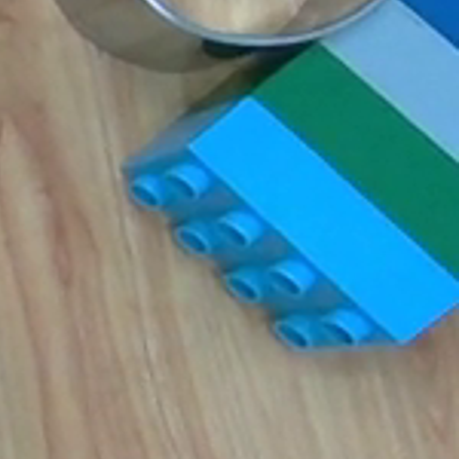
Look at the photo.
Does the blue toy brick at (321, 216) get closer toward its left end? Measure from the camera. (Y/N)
Y
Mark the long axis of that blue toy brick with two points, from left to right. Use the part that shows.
(214, 118) and (439, 323)
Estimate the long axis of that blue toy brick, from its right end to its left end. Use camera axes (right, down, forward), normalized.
x=-0.62, y=-0.75, z=-0.23
